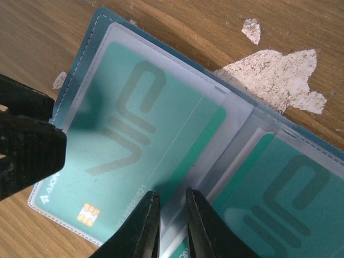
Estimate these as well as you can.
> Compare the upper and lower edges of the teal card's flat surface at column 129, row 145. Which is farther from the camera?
The lower edge
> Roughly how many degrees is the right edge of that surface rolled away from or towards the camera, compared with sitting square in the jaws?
6° towards the camera
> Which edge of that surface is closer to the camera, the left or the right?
The right edge
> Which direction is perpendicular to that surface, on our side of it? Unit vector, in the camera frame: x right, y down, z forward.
[-0.12, 0.18, -0.98]
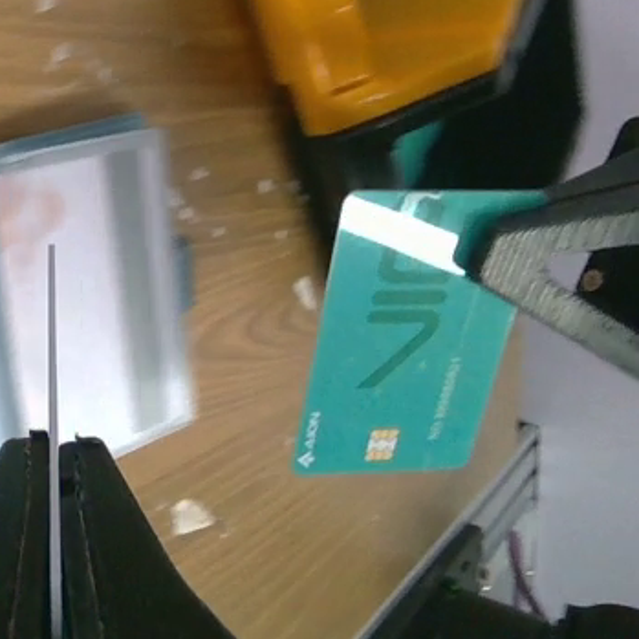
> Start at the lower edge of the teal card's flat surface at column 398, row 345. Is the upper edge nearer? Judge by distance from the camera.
Yes
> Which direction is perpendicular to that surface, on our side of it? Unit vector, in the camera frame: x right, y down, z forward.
[0.39, 0.47, -0.80]
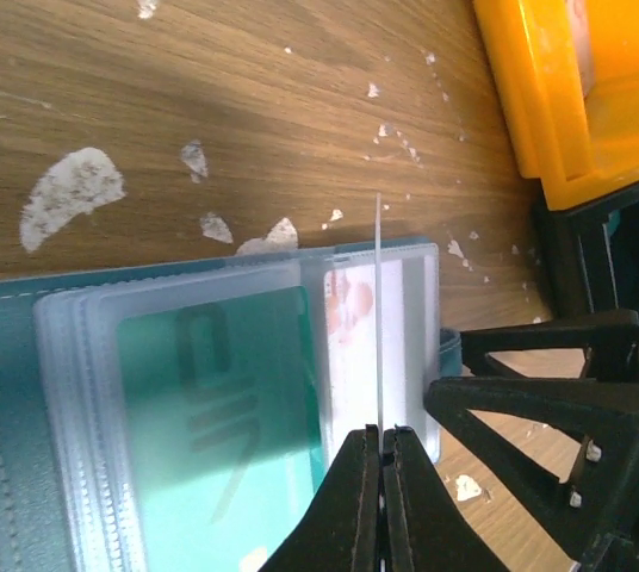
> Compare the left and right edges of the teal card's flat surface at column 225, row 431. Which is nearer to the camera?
The left edge
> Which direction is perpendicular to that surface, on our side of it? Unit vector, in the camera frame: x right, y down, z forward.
[0.66, 0.00, -0.75]
